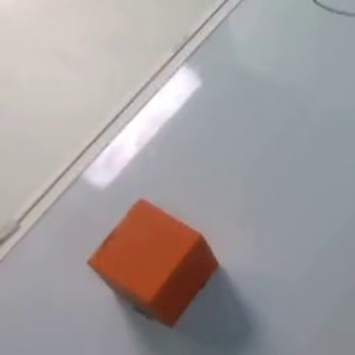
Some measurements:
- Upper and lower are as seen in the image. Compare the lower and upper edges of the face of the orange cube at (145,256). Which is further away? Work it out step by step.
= Normal (right, down, forward): (-0.21, -0.47, -0.86)
Result: The upper edge.
